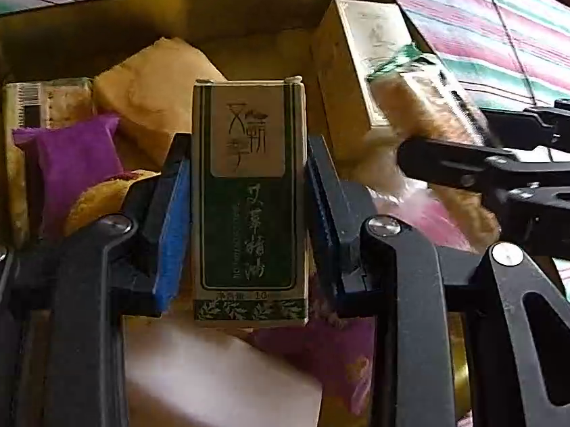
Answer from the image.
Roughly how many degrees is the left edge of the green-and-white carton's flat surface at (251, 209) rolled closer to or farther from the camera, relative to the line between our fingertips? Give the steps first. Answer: Normal (right, down, forward): [0.06, 0.08, -1.00]
Line between the fingertips: [0.99, -0.02, 0.11]
Result: Farther from the camera by 3°
